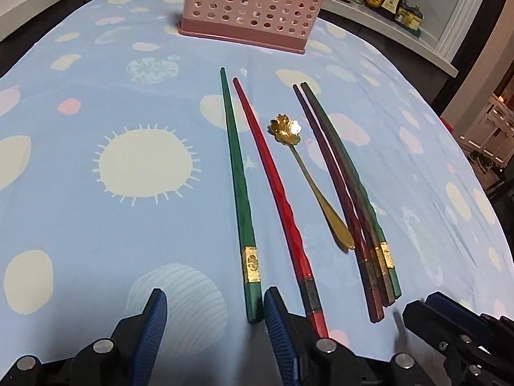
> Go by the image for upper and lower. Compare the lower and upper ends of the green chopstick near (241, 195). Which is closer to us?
lower
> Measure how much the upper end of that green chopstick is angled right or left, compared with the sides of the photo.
8° left
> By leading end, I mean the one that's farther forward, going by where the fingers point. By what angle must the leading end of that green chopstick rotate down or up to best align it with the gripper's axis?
turn it 43° down
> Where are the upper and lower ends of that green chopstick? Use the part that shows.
(221, 67) and (256, 323)
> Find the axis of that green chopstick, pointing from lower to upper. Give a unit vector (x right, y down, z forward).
[-0.14, -0.79, 0.59]
